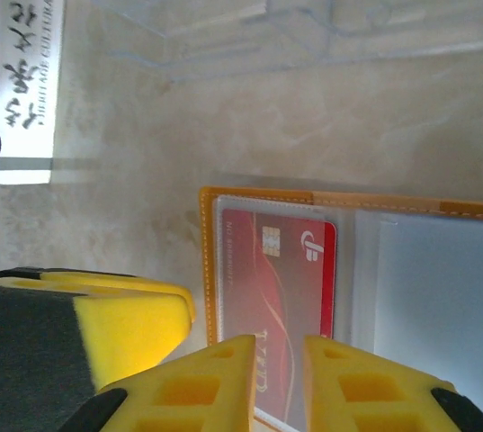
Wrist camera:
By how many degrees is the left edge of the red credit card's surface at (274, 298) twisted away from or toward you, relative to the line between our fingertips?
away from me by 41 degrees
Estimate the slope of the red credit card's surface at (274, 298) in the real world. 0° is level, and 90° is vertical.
1 degree
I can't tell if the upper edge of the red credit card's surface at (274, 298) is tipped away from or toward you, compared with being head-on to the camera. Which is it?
toward me
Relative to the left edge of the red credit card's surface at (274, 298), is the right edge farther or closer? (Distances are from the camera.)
closer
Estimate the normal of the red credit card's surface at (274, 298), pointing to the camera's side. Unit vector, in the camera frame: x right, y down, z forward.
x=-0.73, y=0.09, z=-0.68
